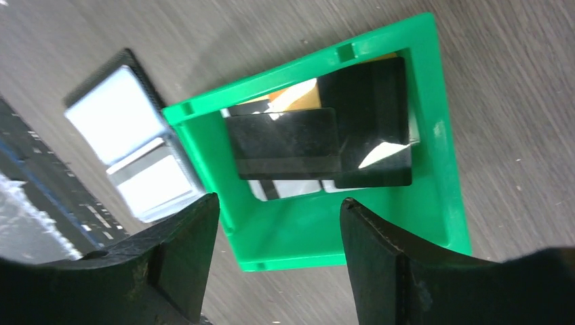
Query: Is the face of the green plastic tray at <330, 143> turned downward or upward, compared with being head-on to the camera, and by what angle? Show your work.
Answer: Normal (right, down, forward): [-0.31, 0.42, -0.85]
Result: 22° down
